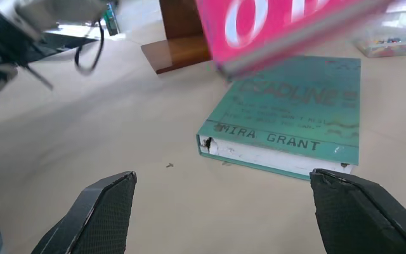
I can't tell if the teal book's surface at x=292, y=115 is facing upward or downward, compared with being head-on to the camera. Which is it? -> Up.
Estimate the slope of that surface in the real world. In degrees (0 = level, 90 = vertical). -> 0°.
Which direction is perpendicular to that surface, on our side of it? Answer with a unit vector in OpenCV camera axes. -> x=-0.12, y=-0.79, z=-0.60
